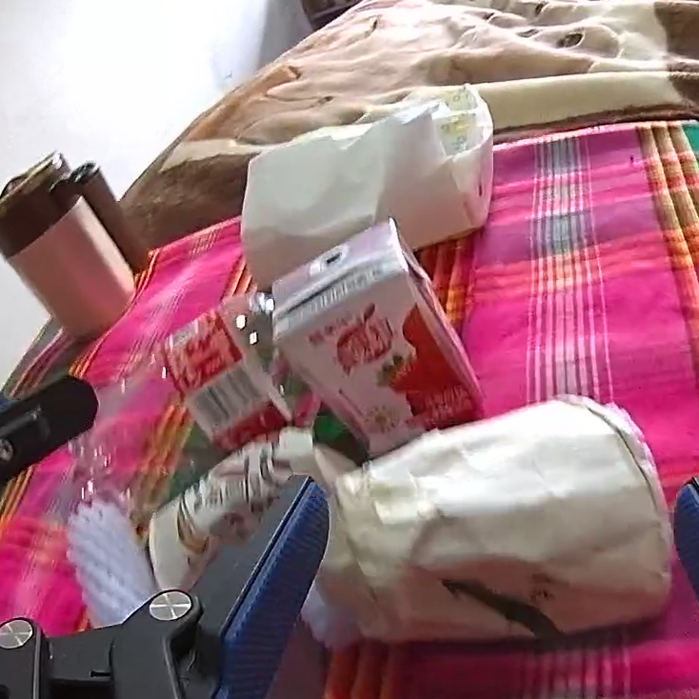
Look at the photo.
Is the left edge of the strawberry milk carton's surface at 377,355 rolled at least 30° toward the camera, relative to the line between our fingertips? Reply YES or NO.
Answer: NO
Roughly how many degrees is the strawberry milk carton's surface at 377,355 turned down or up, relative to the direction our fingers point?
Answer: Down by 28°.
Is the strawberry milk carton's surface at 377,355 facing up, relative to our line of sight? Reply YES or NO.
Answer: NO
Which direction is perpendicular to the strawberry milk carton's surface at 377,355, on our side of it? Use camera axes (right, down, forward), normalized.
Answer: (0.10, 0.67, -0.74)
